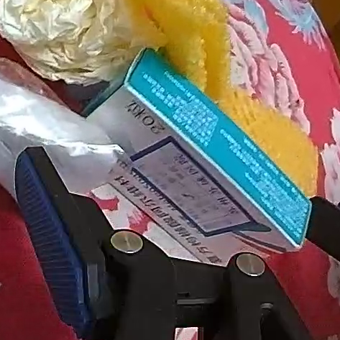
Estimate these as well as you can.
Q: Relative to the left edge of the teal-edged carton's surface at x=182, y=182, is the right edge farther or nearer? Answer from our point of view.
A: Nearer.
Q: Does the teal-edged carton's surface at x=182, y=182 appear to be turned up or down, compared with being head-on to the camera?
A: Down.
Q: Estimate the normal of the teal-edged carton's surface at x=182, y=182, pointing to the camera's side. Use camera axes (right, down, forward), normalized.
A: x=-0.38, y=0.76, z=-0.53
